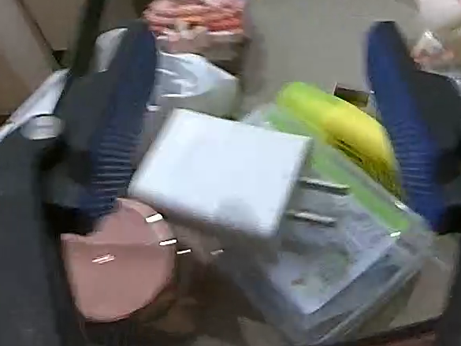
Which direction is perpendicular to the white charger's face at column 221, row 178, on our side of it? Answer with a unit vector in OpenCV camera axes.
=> [-0.21, -0.42, -0.88]
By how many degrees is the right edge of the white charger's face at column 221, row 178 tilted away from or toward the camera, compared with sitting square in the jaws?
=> Toward the camera by 11°
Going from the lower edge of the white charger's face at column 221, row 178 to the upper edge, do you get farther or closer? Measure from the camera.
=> Farther
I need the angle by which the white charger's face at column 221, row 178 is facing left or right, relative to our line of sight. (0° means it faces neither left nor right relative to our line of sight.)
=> Left by 14°
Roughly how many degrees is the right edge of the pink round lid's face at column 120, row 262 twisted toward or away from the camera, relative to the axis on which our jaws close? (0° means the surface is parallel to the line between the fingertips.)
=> Toward the camera by 9°
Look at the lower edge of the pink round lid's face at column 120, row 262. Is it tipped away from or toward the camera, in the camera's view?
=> Toward the camera
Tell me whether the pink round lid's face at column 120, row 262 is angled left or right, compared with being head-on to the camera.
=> Left
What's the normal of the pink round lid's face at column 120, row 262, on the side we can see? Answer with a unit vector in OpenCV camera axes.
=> [-0.18, -0.37, -0.91]
